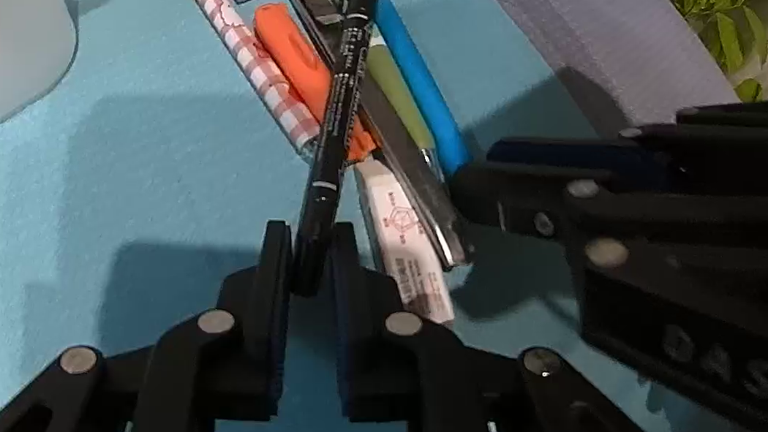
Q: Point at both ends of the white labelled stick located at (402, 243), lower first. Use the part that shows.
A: (439, 326) and (364, 159)
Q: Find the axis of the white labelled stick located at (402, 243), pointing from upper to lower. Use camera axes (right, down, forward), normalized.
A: [0.40, 0.89, -0.22]
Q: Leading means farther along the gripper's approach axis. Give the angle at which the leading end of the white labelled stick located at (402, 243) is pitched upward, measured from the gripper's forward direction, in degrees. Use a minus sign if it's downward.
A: 46
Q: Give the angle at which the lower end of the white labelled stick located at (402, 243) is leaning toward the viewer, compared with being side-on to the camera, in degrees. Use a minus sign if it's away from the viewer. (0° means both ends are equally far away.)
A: 9
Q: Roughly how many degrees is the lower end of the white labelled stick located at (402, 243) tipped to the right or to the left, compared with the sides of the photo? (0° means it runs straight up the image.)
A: 24 deg right
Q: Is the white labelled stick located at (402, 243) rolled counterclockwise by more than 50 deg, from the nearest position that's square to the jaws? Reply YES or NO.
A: NO
